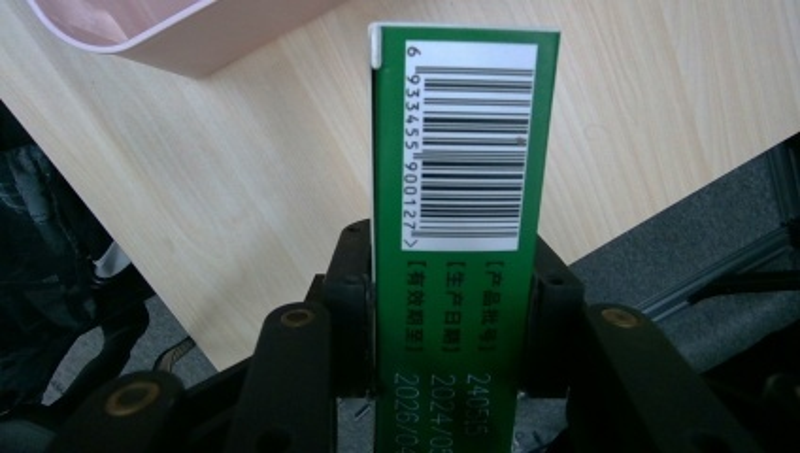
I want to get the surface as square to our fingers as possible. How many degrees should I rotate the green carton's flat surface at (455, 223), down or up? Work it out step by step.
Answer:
Normal (right, down, forward): x=0.05, y=0.29, z=-0.96
Fingers: x=-0.01, y=-0.31, z=0.95
Result: Turn it 1 deg down
